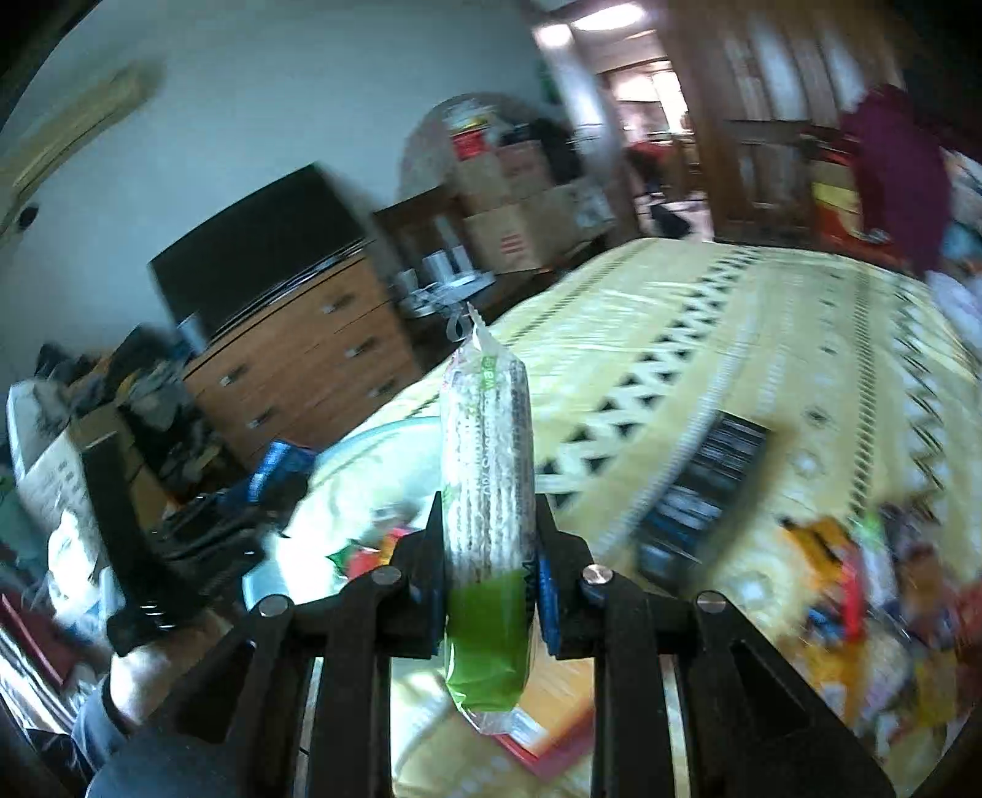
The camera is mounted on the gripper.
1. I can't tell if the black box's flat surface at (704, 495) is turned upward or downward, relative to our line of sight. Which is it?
up
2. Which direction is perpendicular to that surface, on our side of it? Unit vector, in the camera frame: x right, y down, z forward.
x=-0.30, y=-0.77, z=-0.56
